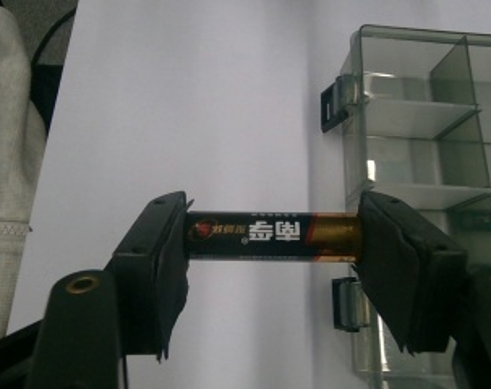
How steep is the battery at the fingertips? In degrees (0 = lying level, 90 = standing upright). 3 degrees
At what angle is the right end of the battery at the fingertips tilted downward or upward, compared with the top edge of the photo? 2 degrees down
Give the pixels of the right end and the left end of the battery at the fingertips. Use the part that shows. <360, 240> and <185, 234>
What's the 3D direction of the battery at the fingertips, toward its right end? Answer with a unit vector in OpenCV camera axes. (1.00, 0.03, 0.00)
